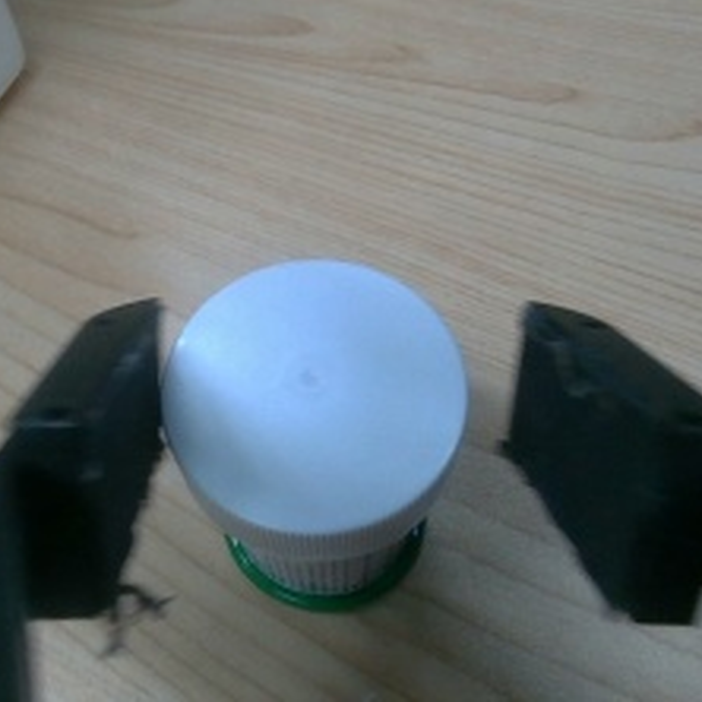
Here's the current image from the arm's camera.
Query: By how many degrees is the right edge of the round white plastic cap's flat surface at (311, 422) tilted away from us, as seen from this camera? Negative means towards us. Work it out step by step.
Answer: Normal (right, down, forward): [-0.01, -0.48, -0.87]
Result: -4
